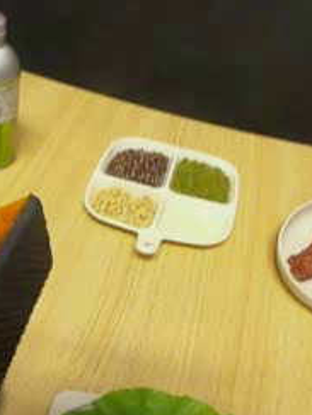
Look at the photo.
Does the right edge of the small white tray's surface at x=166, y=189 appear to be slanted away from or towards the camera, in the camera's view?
Away.
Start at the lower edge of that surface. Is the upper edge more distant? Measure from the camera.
Yep.
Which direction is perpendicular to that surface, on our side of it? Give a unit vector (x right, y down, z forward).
[0.17, -0.65, -0.74]
